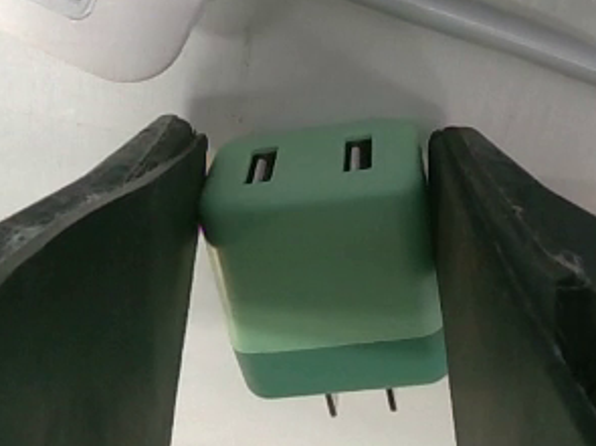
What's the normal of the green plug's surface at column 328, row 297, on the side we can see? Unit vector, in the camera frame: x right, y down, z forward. [-0.10, 0.58, -0.81]
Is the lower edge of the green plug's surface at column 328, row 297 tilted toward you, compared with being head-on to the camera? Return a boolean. false
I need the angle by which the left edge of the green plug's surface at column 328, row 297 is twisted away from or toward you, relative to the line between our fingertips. 3° away
